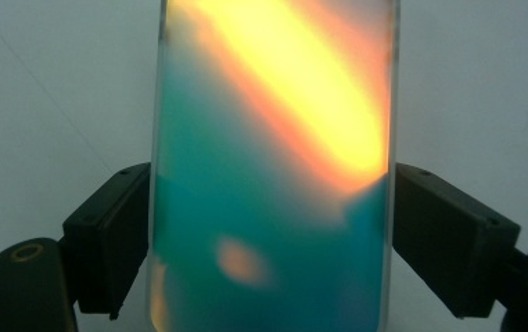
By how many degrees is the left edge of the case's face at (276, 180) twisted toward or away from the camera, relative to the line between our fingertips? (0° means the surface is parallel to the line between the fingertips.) Away from the camera by 1°.
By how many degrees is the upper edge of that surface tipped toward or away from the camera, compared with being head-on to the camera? Toward the camera by 3°.
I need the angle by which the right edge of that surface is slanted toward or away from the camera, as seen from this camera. Away from the camera by 6°.
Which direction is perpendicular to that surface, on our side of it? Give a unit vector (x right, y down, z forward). [0.07, 0.00, -1.00]
